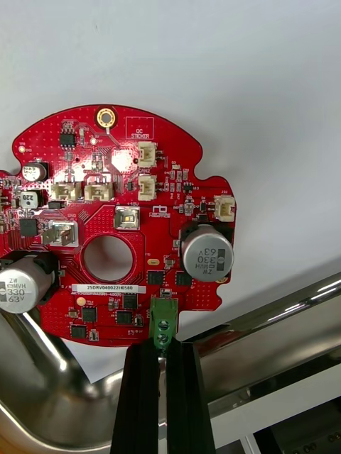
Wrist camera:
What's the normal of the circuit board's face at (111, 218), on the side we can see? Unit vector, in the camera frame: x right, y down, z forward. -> x=0.11, y=0.34, z=-0.93
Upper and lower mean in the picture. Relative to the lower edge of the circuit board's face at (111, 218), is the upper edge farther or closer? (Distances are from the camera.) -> Closer.
